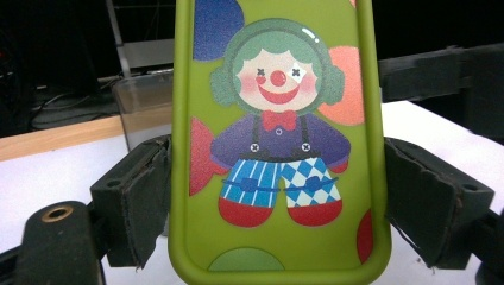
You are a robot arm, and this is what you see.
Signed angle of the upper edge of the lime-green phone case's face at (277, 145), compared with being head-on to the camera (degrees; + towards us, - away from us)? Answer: -7
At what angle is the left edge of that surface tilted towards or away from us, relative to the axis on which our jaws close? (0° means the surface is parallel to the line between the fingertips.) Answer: towards by 2 deg
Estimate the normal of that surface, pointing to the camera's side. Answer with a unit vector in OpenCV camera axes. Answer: [0.03, -0.14, -0.99]
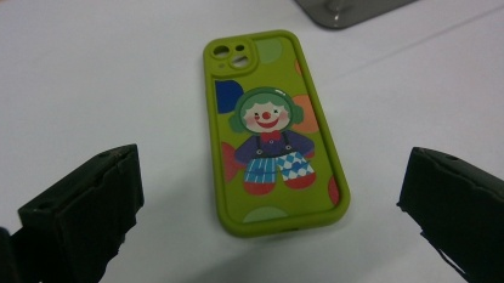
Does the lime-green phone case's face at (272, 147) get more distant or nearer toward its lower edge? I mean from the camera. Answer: nearer
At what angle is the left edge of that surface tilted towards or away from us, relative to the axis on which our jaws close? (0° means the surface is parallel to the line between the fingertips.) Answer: away by 4 deg
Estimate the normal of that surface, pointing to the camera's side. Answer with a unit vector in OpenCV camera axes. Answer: [-0.05, -0.46, -0.89]
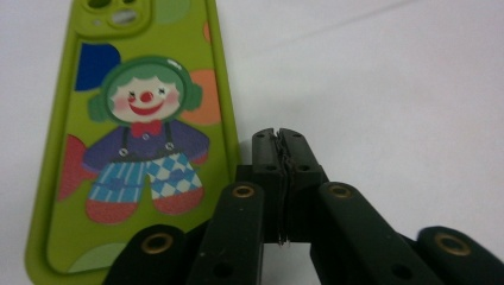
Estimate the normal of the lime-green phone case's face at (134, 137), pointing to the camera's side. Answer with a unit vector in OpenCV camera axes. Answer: [0.05, -0.42, -0.91]
